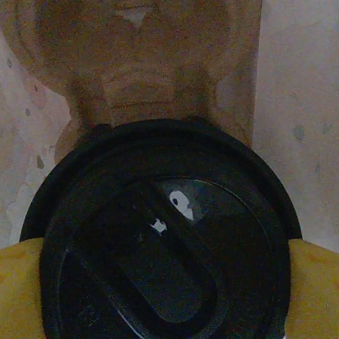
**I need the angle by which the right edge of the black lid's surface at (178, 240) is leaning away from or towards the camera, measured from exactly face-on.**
away by 8 degrees

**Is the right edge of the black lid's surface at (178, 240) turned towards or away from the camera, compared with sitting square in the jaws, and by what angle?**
away by 5 degrees

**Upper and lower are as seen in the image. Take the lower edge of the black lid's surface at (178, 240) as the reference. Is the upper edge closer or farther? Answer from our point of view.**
closer

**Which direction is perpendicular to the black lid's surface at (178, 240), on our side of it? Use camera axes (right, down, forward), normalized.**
(0.10, 0.07, -0.99)

